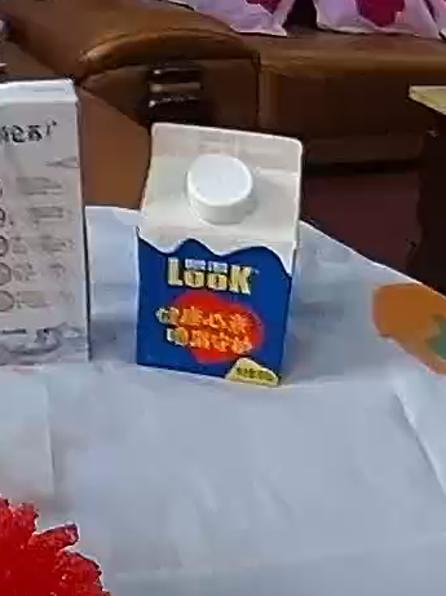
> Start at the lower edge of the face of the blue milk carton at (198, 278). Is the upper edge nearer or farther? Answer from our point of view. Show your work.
Normal (right, down, forward): x=-0.09, y=0.47, z=-0.88
Result: nearer
